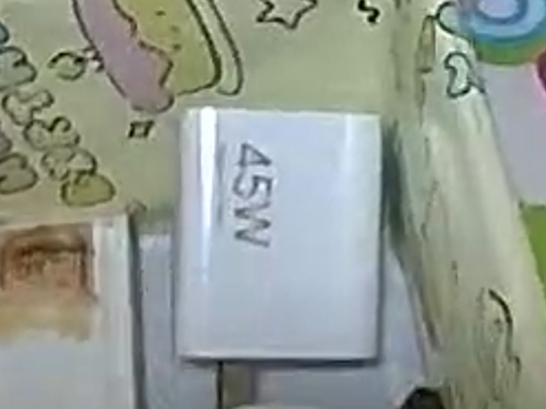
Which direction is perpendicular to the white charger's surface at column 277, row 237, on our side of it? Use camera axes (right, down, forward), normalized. [0.11, -0.02, -0.99]
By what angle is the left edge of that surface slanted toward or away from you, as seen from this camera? 7° toward me
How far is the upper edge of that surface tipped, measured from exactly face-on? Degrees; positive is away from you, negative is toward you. 0
